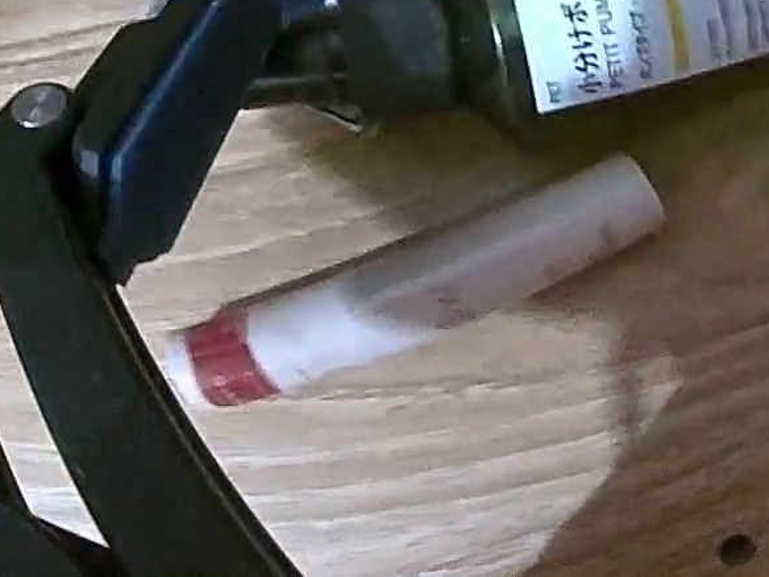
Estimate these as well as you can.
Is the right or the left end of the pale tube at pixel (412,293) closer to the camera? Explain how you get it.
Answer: Ends: right (646,179); left (168,376)
Axis, left to right (right, down, forward): [0.89, -0.42, -0.16]
Result: The right end
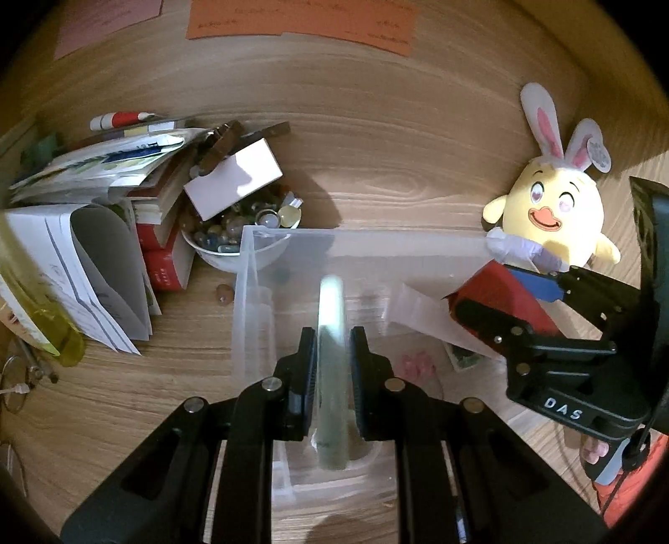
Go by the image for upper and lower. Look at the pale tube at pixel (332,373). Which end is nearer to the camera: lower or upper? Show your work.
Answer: Ends: upper (331,275); lower (333,469)
Axis, lower to upper (right, down, forward): [-0.01, -0.87, 0.50]
Result: The lower end
